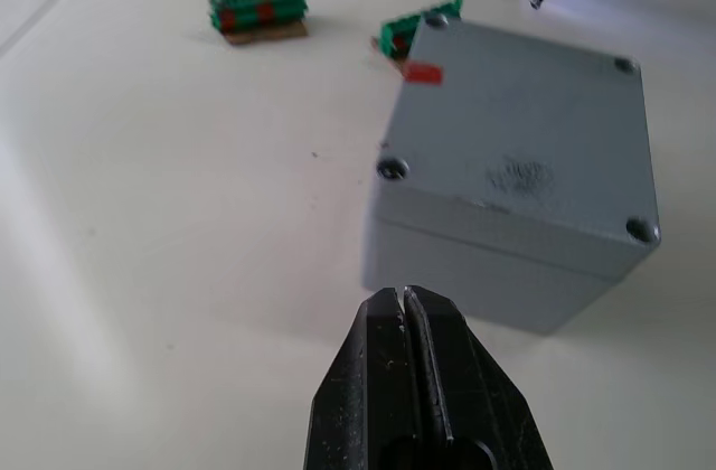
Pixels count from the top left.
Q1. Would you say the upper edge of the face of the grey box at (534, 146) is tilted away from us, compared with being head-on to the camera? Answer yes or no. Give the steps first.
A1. Normal (right, down, forward): [0.07, -0.58, -0.81]
Result: Yes

